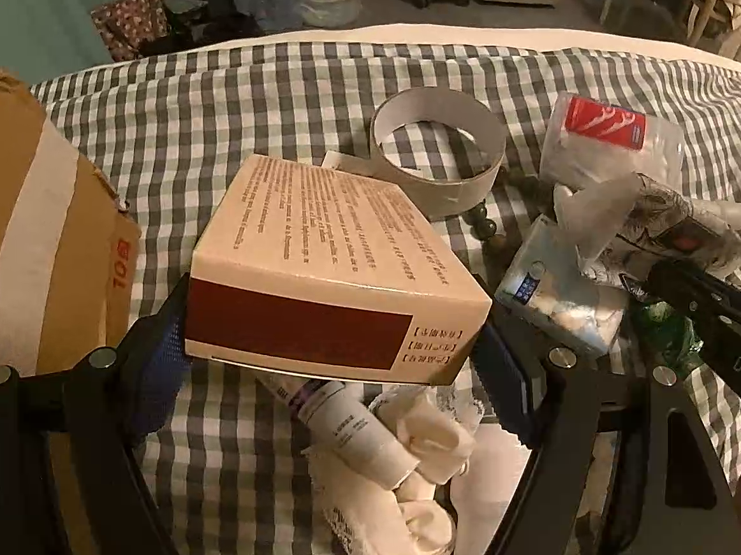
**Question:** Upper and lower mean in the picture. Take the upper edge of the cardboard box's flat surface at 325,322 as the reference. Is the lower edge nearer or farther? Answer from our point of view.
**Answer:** farther

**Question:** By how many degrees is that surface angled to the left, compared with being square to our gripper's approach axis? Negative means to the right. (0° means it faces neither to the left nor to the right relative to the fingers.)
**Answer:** -3

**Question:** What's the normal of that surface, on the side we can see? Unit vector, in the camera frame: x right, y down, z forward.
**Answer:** x=0.15, y=0.48, z=-0.87

